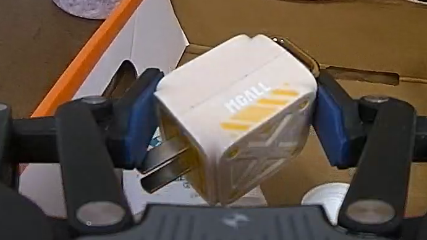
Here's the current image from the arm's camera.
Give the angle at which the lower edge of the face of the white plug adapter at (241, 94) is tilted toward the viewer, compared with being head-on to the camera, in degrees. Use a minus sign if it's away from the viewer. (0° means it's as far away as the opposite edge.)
41
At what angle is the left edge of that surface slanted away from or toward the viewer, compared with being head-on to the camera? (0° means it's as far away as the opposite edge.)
2° away from the viewer.
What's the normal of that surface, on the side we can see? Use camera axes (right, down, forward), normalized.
x=-0.07, y=-0.62, z=-0.78
